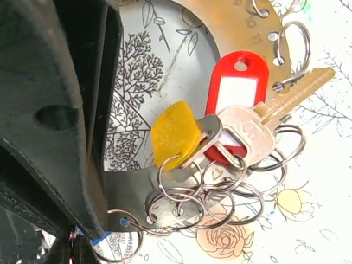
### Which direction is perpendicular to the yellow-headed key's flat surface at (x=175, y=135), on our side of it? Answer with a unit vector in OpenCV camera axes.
x=-0.65, y=-0.44, z=-0.61

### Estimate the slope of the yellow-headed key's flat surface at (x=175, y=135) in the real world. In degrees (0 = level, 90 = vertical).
46 degrees

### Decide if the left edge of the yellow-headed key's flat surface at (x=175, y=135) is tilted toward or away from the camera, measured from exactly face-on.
Away

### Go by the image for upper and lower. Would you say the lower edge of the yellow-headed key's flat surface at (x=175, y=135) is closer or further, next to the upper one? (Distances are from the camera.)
Closer

